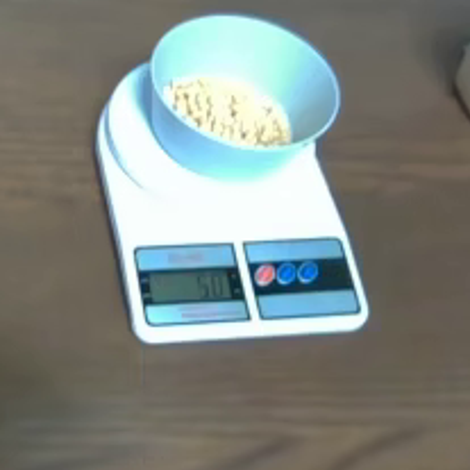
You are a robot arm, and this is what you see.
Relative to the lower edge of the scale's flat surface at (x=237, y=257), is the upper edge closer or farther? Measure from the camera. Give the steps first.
Normal (right, down, forward): x=0.34, y=-0.48, z=-0.81
Result: Farther
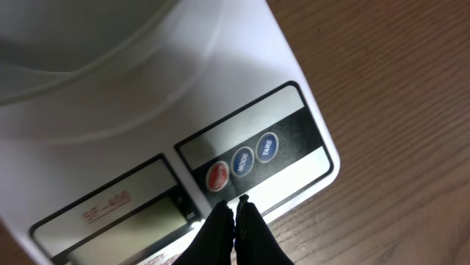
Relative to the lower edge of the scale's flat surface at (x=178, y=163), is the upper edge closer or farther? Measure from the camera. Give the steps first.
Normal (right, down, forward): x=0.19, y=0.12, z=-0.98
Result: Closer
